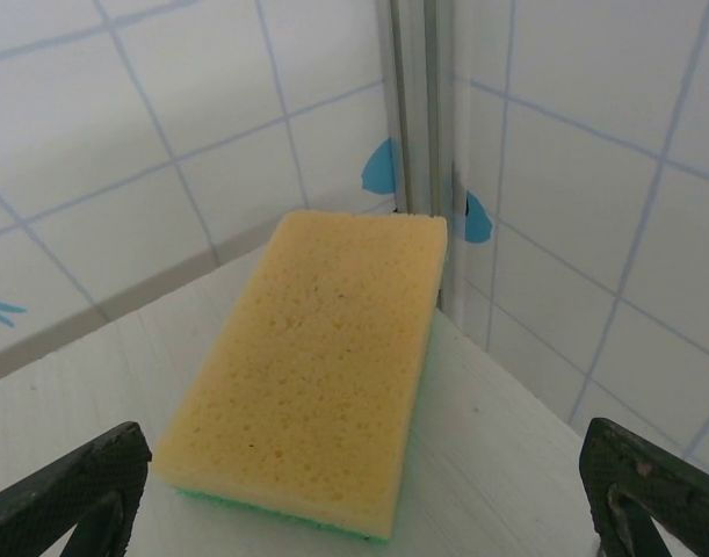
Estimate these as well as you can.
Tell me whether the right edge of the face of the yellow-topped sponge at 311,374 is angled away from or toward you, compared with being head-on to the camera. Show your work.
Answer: Normal (right, down, forward): x=-0.15, y=-0.68, z=-0.71
Result: Toward
